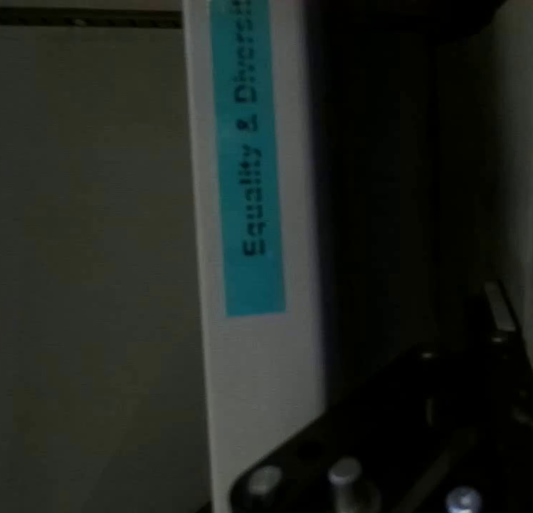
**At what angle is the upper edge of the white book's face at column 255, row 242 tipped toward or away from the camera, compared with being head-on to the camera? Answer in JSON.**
{"direction": "none", "degrees": 0}

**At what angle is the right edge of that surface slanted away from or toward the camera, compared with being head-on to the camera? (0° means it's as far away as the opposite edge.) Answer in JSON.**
{"direction": "toward", "degrees": 5}

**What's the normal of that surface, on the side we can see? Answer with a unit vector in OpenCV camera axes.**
[-0.07, 0.02, -1.00]

